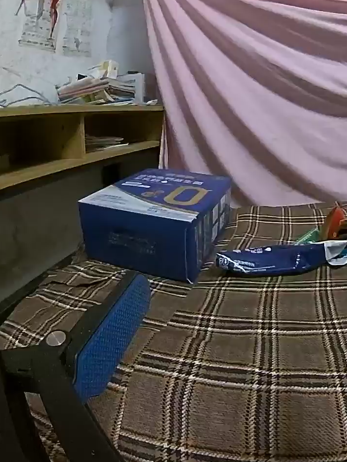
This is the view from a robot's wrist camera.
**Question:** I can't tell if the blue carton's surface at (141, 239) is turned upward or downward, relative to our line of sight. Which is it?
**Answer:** Downward

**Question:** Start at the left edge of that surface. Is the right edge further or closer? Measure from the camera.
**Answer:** Closer

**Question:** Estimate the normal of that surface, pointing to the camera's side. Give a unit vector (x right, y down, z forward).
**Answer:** [-0.40, 0.34, -0.85]

